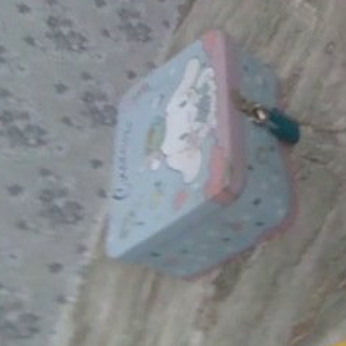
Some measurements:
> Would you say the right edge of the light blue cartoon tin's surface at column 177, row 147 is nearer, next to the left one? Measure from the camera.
yes
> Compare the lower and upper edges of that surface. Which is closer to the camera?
lower
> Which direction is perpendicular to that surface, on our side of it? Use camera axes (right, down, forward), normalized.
(-0.74, -0.41, -0.53)
